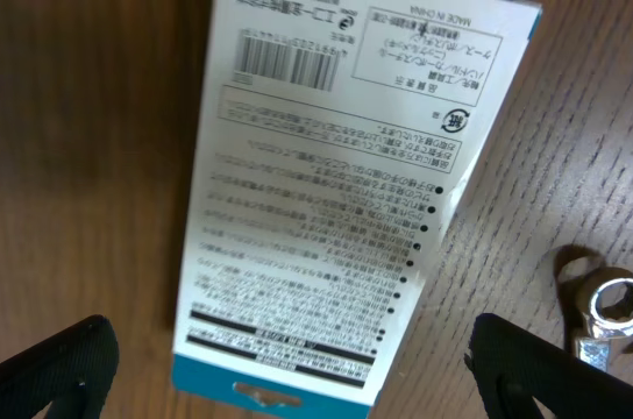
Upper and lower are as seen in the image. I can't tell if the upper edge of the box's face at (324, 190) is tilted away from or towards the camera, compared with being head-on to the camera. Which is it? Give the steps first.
Normal (right, down, forward): (-0.06, 0.36, -0.93)
Result: Towards.
